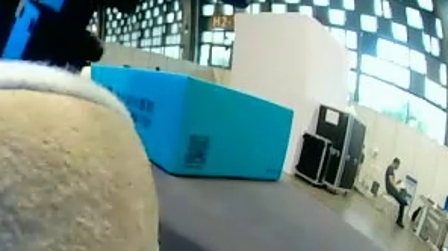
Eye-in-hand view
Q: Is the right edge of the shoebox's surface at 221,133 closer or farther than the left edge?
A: Farther.
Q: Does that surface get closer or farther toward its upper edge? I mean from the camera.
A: Closer.
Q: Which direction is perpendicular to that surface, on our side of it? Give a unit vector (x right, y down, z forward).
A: x=0.69, y=0.23, z=-0.68
